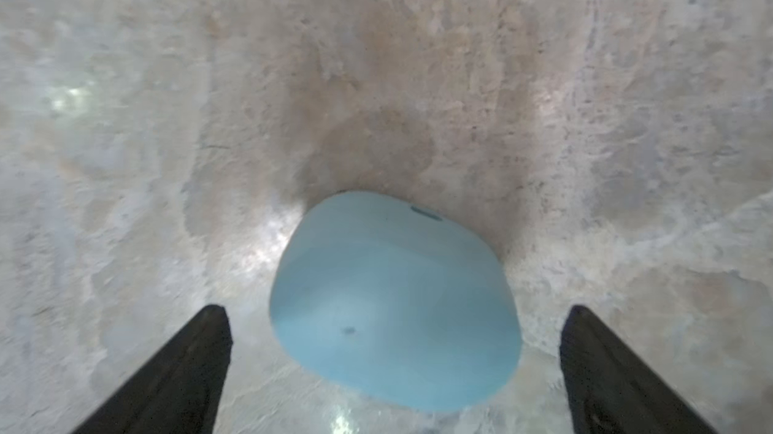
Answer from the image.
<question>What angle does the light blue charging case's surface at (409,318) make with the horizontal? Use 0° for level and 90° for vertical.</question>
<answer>4°</answer>
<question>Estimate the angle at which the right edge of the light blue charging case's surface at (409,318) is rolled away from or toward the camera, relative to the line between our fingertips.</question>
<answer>2° toward</answer>
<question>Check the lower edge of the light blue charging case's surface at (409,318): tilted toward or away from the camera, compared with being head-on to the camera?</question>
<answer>Away</answer>
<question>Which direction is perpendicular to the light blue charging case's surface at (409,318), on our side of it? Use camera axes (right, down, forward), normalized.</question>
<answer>x=-0.03, y=0.51, z=-0.86</answer>
